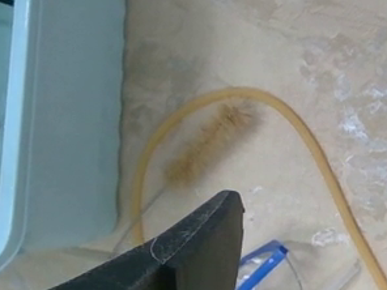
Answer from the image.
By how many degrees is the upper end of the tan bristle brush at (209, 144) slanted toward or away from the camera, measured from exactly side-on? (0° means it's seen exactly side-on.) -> 11° toward
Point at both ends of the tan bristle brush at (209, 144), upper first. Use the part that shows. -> (249, 103) and (168, 186)
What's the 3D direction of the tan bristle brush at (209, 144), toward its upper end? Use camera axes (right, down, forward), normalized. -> [0.67, -0.71, -0.21]
